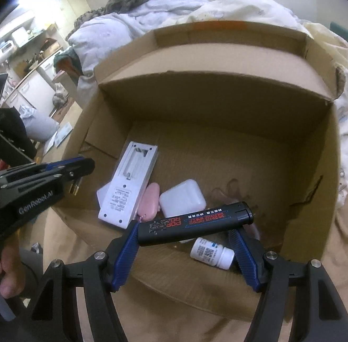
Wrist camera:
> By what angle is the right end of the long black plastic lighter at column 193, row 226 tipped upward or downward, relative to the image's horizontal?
13 degrees up
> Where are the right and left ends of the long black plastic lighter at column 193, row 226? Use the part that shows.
column 252, row 211 and column 134, row 237
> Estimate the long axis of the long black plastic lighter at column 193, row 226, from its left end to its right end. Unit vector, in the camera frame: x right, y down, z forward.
[0.98, -0.21, -0.02]
